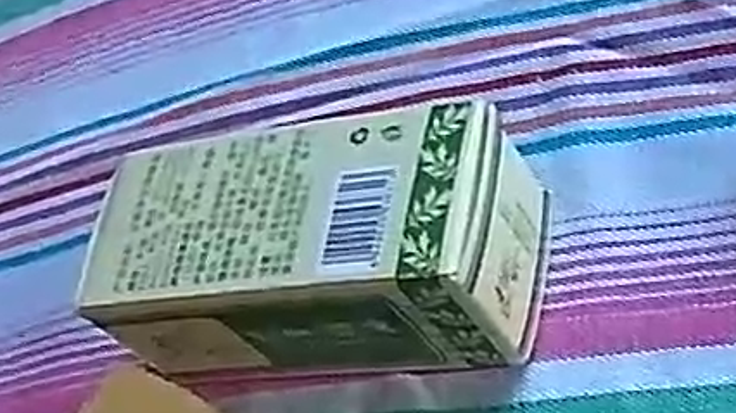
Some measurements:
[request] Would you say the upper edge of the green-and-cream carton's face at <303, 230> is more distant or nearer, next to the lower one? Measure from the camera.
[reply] More distant.
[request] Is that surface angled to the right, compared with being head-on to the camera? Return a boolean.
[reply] False
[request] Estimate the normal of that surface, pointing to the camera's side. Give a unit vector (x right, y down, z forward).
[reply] (-0.44, -0.48, -0.76)
